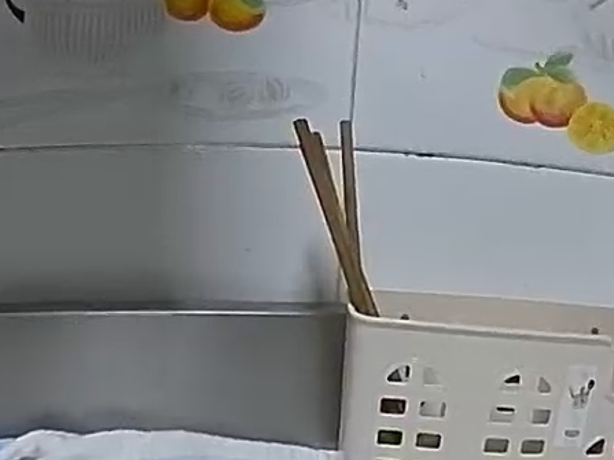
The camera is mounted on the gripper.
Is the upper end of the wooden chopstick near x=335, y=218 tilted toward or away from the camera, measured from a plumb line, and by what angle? Away from the camera by 4 degrees
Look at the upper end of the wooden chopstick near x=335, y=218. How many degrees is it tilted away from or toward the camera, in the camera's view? Toward the camera by 5 degrees
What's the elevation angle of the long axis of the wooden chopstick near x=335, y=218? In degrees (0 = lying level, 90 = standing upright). 68 degrees
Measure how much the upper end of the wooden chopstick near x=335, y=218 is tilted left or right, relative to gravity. Left by 22 degrees
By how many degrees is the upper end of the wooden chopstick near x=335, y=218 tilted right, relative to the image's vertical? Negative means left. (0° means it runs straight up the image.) -18
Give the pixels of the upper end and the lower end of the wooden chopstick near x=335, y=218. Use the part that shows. x=301, y=118 and x=368, y=318
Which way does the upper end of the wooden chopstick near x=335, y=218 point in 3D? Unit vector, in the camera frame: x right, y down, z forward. [-0.32, -0.94, -0.09]
